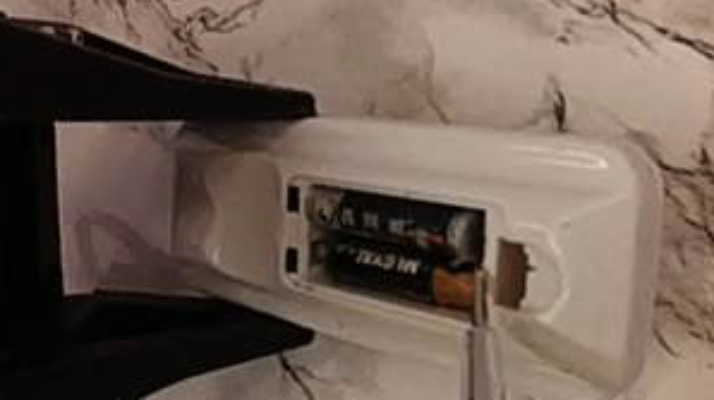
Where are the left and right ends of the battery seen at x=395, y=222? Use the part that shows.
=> x=306, y=201 and x=484, y=242
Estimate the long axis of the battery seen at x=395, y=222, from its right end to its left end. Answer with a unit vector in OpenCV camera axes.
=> [-0.73, -0.15, 0.67]
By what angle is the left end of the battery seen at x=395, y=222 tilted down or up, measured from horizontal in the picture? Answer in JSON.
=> {"direction": "up", "degrees": 13}
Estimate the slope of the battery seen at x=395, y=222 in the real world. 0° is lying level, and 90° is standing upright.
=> 10 deg.
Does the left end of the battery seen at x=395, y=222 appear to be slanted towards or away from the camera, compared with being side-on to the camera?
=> Away.
